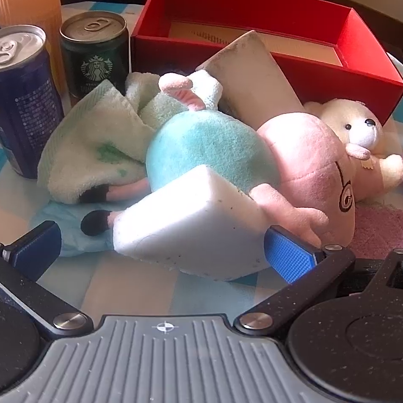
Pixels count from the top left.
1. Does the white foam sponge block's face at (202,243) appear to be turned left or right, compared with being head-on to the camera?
right
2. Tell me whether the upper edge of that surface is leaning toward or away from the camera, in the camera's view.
toward the camera
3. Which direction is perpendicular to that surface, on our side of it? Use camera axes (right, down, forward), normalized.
x=0.13, y=0.74, z=-0.66
